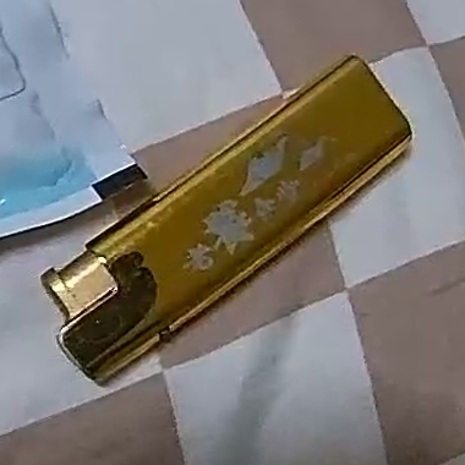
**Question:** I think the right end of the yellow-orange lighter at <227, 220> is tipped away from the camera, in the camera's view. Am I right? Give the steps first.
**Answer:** Ends: right <386, 91>; left <60, 344>
Axis, left to right (right, down, forward): [0.77, -0.57, 0.27]
Result: Yes.

